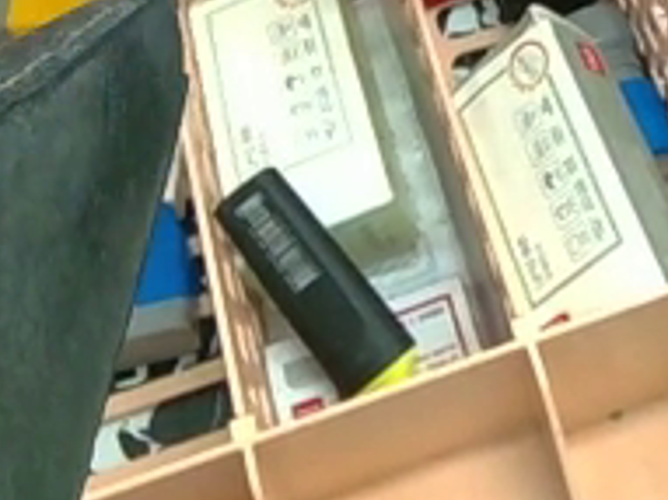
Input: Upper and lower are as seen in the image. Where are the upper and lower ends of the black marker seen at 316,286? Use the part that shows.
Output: 240,184 and 394,390
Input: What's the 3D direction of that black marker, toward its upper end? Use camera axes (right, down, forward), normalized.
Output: [-0.61, -0.79, 0.04]
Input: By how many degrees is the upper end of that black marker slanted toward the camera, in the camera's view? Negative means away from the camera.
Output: -1
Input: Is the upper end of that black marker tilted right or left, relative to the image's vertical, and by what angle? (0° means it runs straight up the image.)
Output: 37 degrees left
